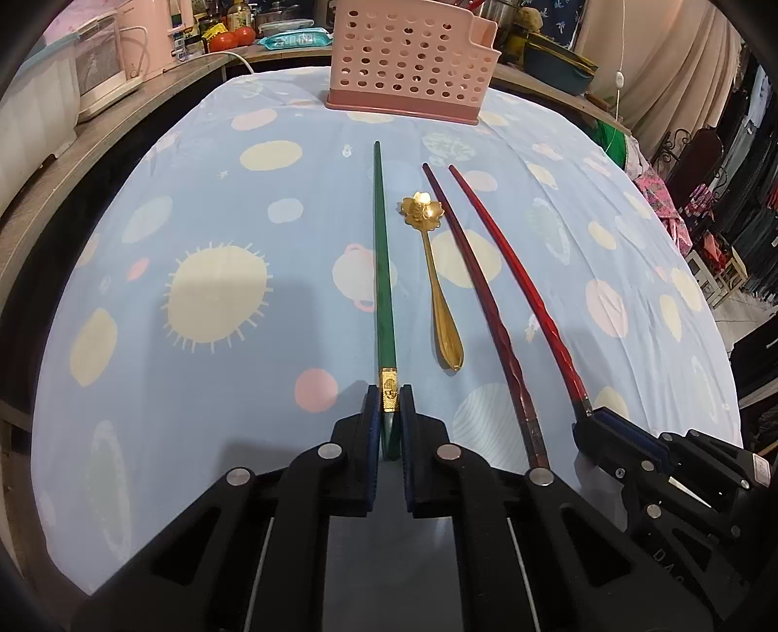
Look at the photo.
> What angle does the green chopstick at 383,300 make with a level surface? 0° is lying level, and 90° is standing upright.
1 degree
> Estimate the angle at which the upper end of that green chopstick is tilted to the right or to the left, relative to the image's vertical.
3 degrees left
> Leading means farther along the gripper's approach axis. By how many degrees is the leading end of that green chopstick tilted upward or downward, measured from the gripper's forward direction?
45 degrees up
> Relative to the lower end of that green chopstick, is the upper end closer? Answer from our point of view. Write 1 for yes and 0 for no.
0
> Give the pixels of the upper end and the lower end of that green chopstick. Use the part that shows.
376,141 and 392,459
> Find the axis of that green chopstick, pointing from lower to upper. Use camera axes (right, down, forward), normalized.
[-0.05, -0.86, 0.50]
